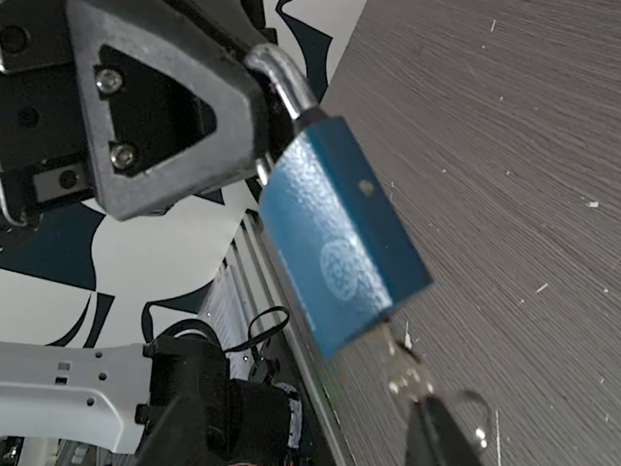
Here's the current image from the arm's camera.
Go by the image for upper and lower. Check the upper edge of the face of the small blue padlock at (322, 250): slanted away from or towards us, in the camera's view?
Towards.
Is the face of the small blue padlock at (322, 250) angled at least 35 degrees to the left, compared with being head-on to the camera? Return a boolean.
True
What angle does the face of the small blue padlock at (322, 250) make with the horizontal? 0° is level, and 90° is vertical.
30 degrees.
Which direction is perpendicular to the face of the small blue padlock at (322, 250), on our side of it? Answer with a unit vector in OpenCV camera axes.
x=-0.75, y=0.23, z=-0.62
